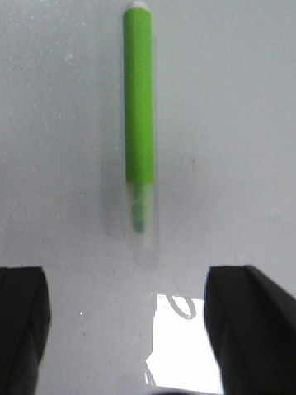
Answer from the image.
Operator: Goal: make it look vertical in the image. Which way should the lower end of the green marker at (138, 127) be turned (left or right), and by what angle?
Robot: turn it 1 deg left
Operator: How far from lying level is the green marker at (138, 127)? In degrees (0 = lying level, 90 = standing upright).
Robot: 3 deg
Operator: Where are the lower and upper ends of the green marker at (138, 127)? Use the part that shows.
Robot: (141, 242) and (136, 1)
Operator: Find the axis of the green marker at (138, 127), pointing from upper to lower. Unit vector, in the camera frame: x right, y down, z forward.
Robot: x=0.02, y=1.00, z=0.02
